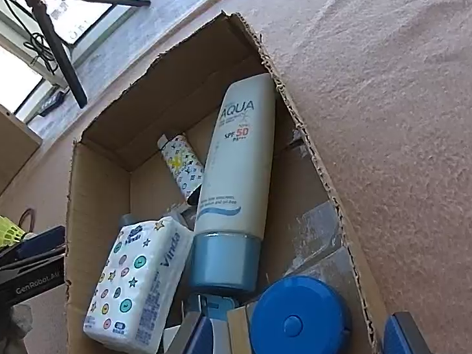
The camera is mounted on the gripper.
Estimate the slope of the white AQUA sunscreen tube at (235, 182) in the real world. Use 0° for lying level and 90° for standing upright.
3°
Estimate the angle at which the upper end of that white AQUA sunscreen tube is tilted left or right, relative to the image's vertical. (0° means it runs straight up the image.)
10° right
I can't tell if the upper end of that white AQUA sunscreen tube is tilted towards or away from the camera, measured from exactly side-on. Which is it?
away
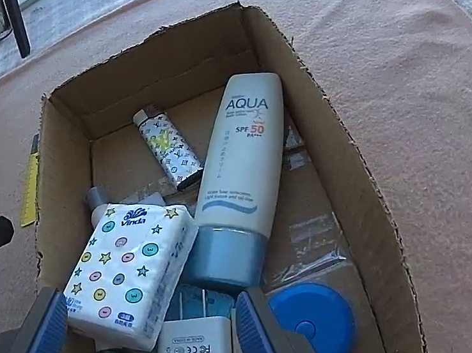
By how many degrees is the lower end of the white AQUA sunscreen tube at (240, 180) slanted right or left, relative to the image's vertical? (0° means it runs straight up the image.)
8° left
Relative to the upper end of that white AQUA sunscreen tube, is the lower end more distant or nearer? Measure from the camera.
nearer
